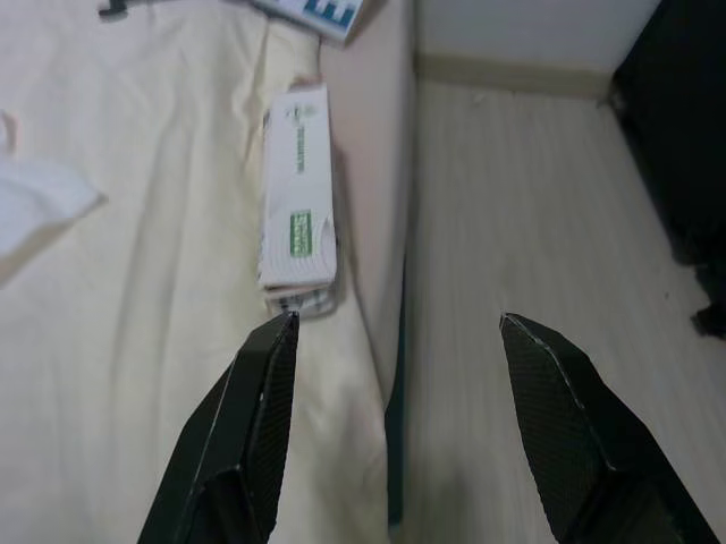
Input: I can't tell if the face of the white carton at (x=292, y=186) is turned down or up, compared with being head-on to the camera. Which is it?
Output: Up.
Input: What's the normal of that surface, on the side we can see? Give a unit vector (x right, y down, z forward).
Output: x=0.14, y=-0.49, z=-0.86
